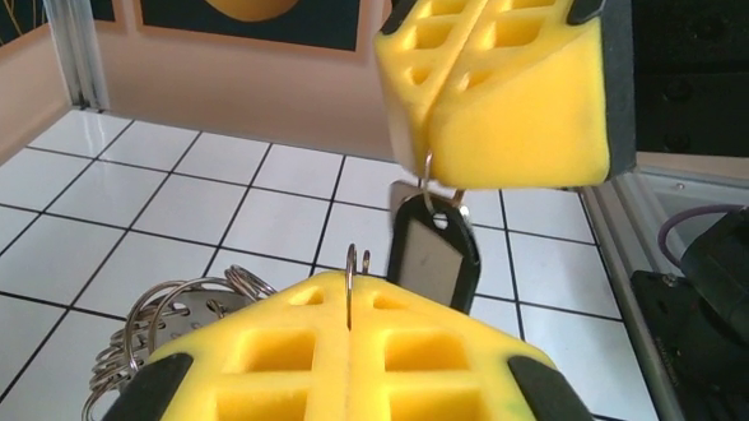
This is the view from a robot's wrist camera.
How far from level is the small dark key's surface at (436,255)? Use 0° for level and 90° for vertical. 82°.
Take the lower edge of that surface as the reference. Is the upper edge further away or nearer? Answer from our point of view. Nearer.
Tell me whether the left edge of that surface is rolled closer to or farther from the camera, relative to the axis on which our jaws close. Farther from the camera.
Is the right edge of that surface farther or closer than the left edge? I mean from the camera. Closer.
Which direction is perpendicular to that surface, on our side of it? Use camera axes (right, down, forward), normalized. (-0.75, 0.24, -0.62)
